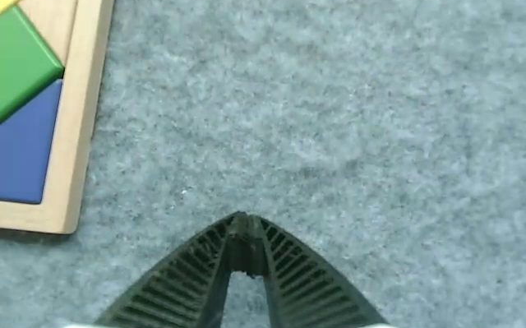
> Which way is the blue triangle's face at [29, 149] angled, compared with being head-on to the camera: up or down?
Up
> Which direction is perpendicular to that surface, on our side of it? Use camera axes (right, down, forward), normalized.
[-0.06, -0.11, -0.99]
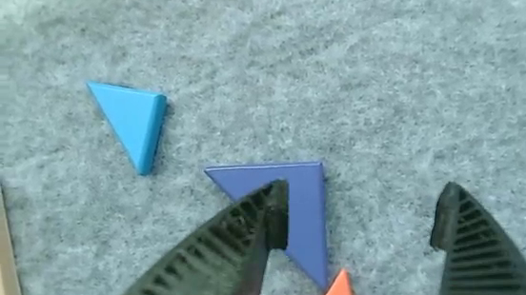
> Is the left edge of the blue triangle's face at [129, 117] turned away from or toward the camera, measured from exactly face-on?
Away
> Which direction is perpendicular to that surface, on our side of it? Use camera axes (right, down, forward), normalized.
[-0.26, -0.08, -0.96]
